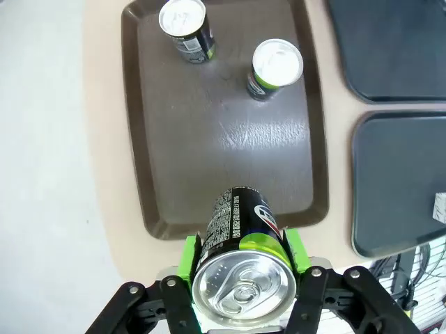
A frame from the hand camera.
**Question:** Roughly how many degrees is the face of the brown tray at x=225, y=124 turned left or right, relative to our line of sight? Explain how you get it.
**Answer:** Normal (right, down, forward): x=-0.04, y=0.16, z=-0.99
Result: 2° left

